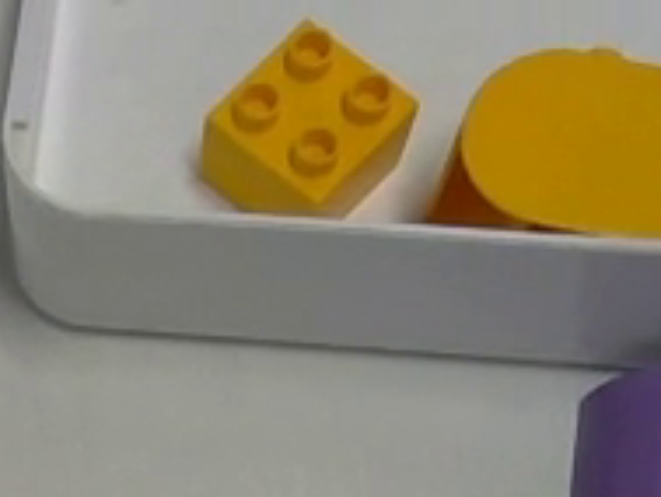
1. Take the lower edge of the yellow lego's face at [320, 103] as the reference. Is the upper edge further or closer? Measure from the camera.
Further.
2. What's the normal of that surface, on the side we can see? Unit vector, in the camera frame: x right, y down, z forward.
[0.13, -0.55, -0.82]
